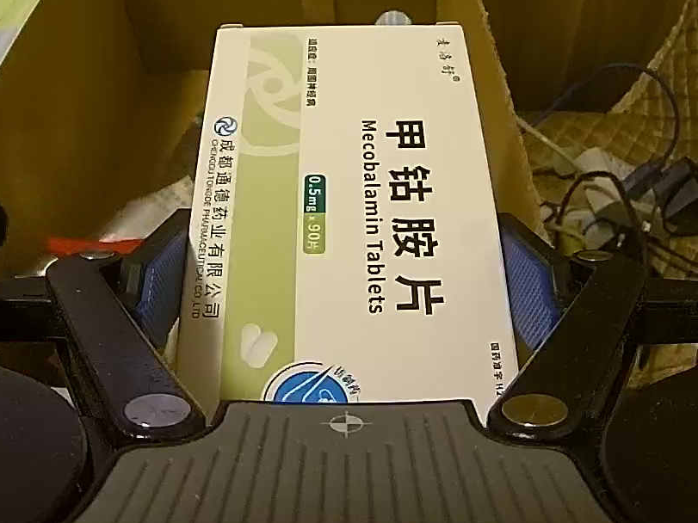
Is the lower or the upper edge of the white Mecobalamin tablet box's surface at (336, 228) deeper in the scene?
the upper edge

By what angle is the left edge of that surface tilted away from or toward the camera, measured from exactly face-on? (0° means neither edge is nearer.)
0°

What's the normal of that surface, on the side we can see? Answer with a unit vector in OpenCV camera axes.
(0.01, -0.42, -0.91)

